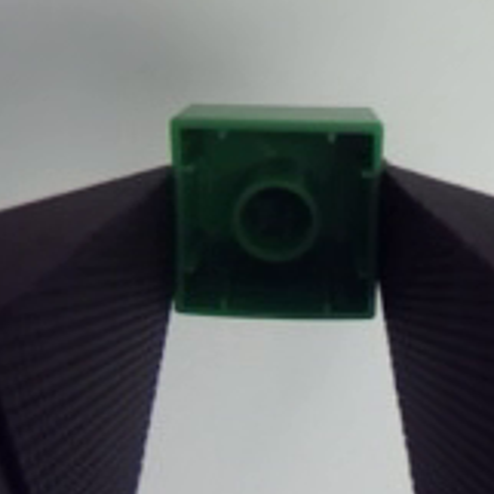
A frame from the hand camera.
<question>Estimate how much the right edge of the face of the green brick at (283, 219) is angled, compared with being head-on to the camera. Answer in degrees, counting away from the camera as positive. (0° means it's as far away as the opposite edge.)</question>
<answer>-1</answer>
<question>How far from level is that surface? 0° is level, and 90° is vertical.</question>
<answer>11 deg.</answer>
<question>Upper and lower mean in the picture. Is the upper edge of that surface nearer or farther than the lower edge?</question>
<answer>Nearer.</answer>
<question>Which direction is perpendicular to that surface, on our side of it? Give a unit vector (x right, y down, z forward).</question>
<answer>(-0.08, 0.32, -0.95)</answer>
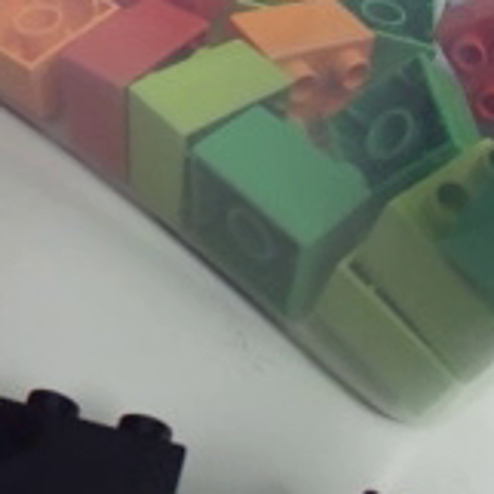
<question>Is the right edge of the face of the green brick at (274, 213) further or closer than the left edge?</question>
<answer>Closer.</answer>
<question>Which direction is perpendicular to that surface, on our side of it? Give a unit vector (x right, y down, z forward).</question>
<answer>(-0.66, 0.57, -0.48)</answer>
